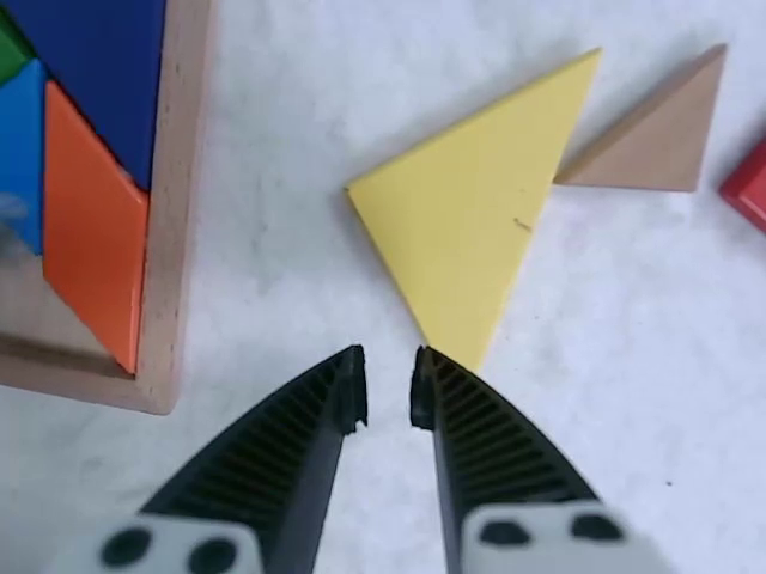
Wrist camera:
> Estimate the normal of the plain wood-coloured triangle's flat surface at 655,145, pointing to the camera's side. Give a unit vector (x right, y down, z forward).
x=-0.01, y=0.29, z=-0.96
